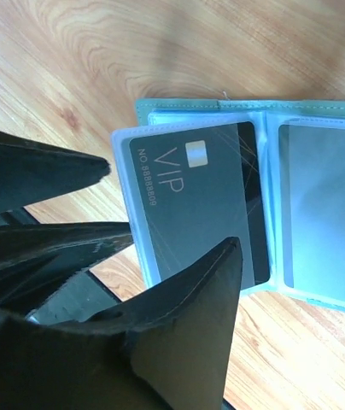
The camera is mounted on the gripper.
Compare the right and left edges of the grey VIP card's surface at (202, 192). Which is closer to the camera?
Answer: Left
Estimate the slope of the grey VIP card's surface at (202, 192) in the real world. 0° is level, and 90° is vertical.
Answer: 53°
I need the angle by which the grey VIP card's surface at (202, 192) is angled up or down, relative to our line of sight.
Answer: 15° down
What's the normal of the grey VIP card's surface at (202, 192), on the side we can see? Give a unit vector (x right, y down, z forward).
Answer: x=0.17, y=0.28, z=-0.95
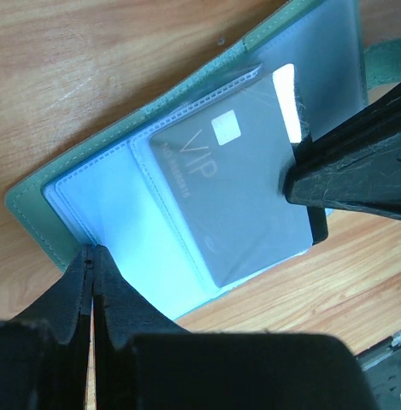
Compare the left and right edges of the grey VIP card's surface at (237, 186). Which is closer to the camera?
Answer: Left
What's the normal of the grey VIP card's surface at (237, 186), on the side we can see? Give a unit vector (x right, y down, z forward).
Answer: x=0.29, y=0.43, z=-0.85
